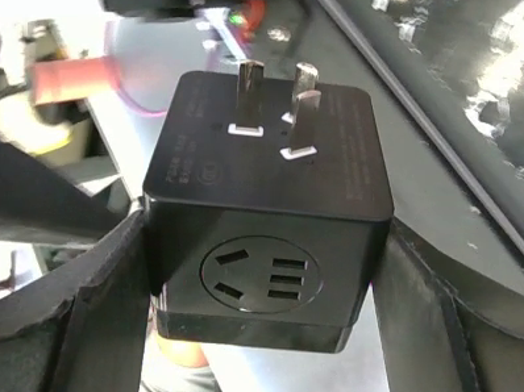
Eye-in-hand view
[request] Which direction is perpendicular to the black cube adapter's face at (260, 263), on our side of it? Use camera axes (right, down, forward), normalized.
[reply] x=-0.07, y=0.61, z=-0.79
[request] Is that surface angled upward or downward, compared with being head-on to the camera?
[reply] Downward.
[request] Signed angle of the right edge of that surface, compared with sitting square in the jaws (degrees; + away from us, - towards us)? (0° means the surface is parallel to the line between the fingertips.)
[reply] -3
